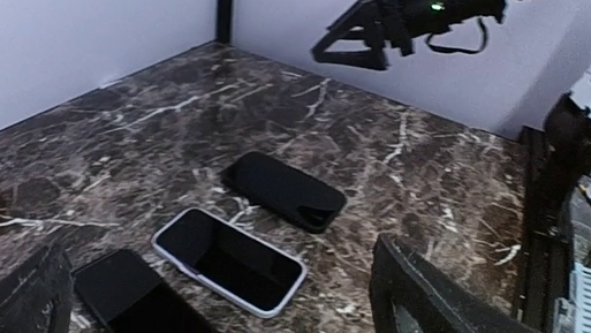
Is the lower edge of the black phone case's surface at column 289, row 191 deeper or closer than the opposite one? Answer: Closer.
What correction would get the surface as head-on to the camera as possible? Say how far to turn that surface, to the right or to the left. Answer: Turn it to the left by 9°.
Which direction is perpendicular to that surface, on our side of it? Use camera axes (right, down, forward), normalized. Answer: (0.11, -0.76, -0.64)
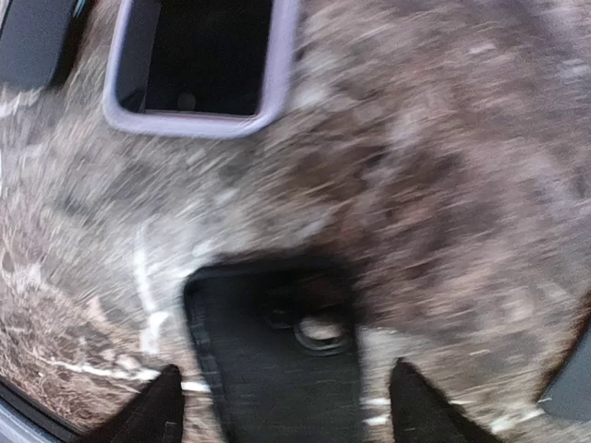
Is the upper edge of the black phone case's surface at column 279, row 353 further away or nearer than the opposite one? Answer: Nearer.
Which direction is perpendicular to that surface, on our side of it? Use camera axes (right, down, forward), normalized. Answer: (-0.10, 0.15, -0.98)
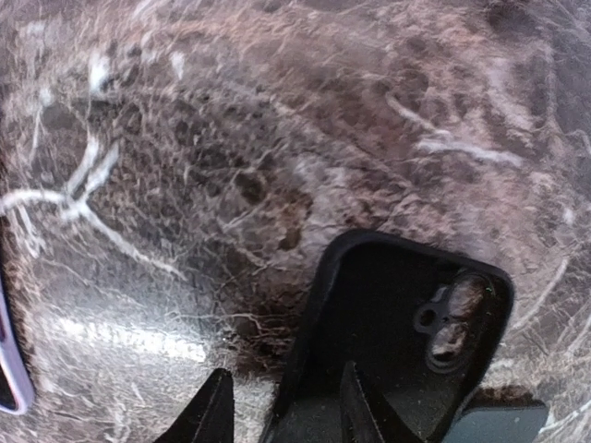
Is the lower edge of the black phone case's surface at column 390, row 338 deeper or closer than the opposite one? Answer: Deeper.
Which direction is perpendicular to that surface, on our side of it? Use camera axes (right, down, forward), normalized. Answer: (0.07, 0.12, -0.99)
